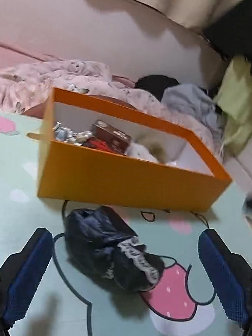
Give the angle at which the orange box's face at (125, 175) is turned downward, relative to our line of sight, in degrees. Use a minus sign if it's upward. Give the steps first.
Normal (right, down, forward): [0.24, 0.67, -0.70]
Result: 46

